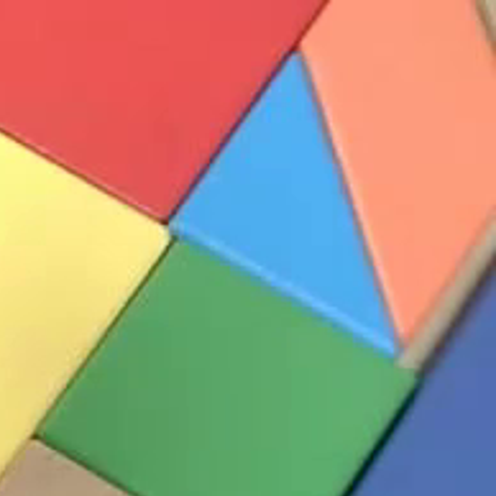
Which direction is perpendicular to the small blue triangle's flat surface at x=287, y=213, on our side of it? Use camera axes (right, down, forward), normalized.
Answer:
x=0.33, y=-0.48, z=-0.81
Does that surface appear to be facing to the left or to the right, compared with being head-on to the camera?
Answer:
right
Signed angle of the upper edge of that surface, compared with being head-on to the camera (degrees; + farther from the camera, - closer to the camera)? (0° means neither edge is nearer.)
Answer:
32
